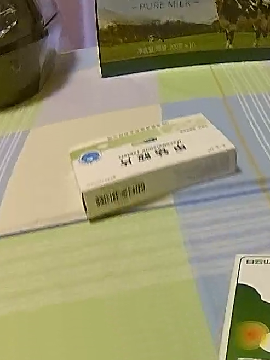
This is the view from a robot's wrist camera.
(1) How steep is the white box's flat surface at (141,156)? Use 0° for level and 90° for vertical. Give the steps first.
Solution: Normal (right, down, forward): [-0.14, -0.81, -0.58]
Up: [-0.14, -0.82, -0.56]
Result: 1 degree.
